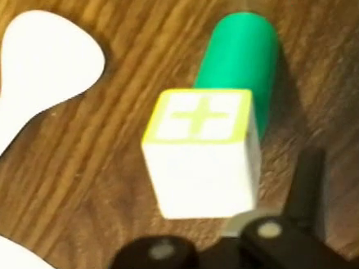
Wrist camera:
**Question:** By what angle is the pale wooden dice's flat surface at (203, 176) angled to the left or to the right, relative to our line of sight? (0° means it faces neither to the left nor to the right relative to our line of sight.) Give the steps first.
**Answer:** Normal (right, down, forward): x=-0.19, y=0.60, z=-0.78
Result: Left by 12 degrees.

